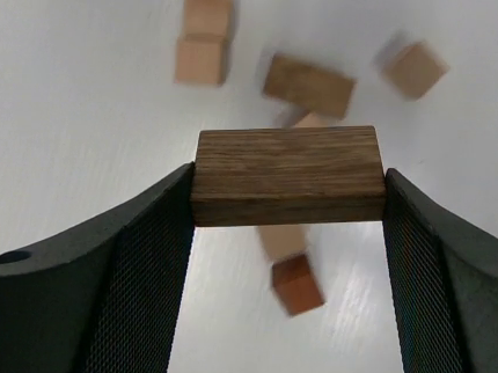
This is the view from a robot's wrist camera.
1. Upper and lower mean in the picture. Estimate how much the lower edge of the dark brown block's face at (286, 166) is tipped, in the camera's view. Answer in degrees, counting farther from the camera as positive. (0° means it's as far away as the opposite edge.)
-40
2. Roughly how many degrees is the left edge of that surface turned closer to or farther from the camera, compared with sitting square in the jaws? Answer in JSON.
{"direction": "none", "degrees": 0}
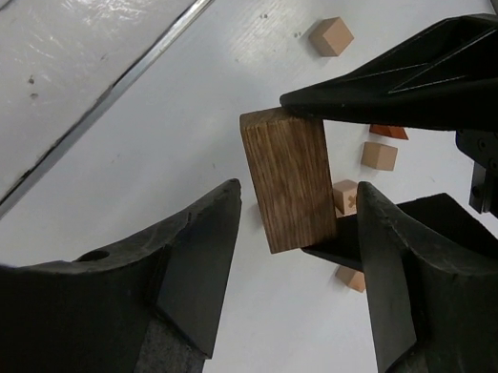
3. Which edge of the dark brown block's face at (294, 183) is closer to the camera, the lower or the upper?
upper
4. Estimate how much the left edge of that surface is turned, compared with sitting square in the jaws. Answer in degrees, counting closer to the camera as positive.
9
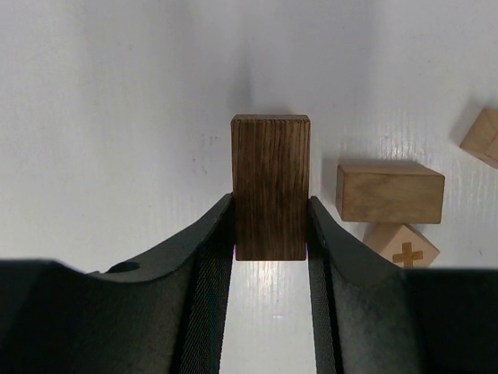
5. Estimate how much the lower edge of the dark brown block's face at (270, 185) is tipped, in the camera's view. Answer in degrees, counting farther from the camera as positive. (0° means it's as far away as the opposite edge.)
18
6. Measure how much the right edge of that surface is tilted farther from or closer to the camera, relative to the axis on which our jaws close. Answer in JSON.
{"direction": "farther", "degrees": 2}
